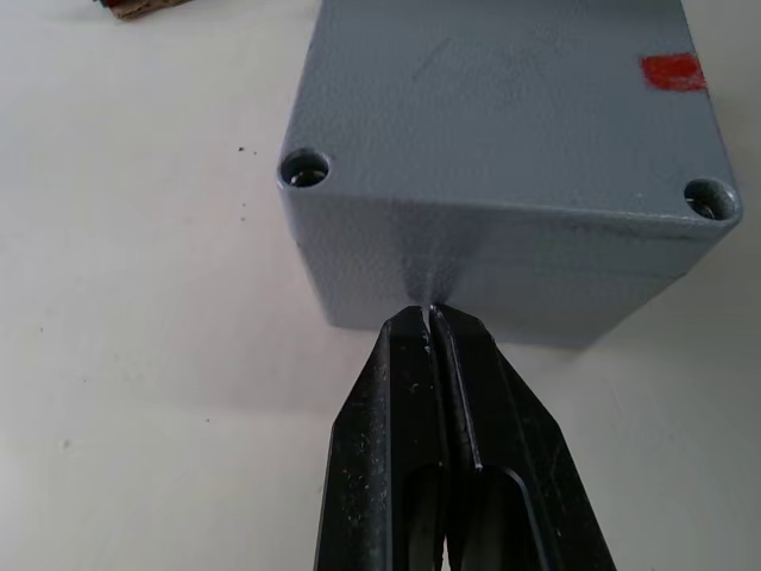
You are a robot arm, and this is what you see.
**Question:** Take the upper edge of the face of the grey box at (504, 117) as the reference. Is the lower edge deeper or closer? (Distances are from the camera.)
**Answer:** closer

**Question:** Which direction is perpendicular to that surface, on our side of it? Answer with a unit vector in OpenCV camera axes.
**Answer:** [-0.01, -0.45, -0.89]

